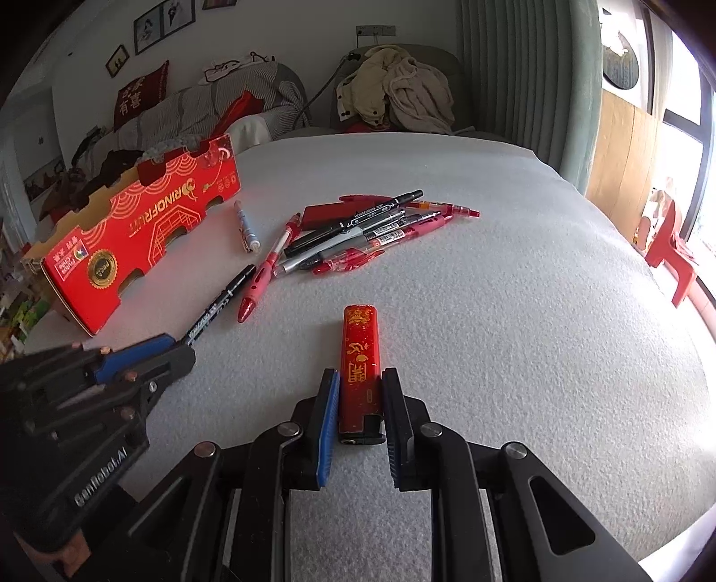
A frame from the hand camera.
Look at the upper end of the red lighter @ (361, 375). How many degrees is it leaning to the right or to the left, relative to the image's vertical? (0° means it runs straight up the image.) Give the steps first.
Ends: upper (362, 305); lower (360, 444)
Result: 1° to the right
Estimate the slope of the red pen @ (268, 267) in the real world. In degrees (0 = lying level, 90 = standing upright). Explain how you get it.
Ends: upper (300, 214); lower (238, 321)
Axis, lower to upper (right, down, forward): x=0.11, y=-0.65, z=0.75
Up: x=-0.06, y=-0.74, z=-0.67
Result: 1°
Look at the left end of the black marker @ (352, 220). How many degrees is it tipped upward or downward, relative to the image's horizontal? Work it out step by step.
Ends: left (284, 254); right (422, 191)
Result: 24° downward
